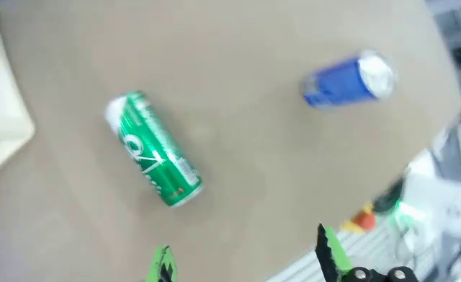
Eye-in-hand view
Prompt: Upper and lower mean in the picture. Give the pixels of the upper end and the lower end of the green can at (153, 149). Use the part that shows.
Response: (117, 97) and (189, 199)

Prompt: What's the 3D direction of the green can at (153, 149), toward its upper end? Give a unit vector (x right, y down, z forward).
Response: (-0.56, -0.82, -0.11)

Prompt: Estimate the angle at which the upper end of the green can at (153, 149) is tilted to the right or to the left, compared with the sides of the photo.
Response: 35° left

